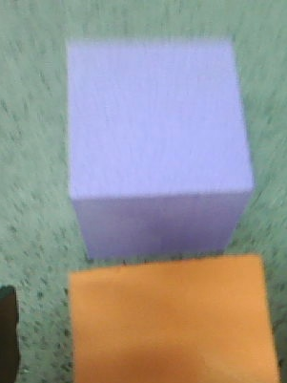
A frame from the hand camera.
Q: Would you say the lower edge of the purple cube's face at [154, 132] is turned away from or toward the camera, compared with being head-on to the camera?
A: toward the camera
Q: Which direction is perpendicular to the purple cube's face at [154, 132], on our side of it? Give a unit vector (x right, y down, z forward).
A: (-0.02, -0.42, -0.91)
